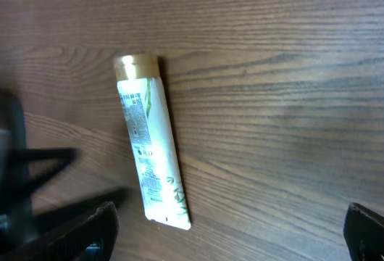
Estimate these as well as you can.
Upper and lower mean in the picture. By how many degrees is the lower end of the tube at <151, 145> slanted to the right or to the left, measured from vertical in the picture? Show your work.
Ends: lower <173, 234>; upper <129, 55>
Result: 14° right.

